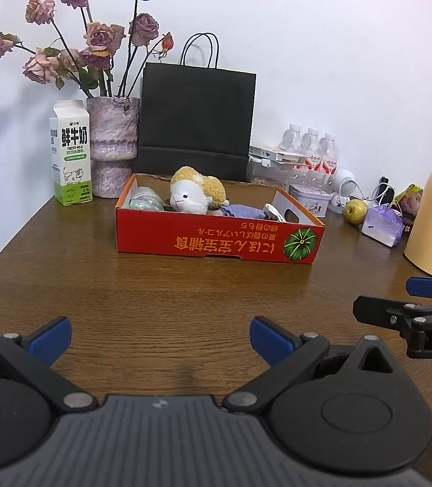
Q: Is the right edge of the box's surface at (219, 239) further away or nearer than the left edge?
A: Further away.
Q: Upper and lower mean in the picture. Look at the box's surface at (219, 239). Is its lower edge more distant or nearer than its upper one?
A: More distant.
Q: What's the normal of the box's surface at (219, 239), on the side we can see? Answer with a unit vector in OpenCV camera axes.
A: [0.14, 0.49, -0.86]
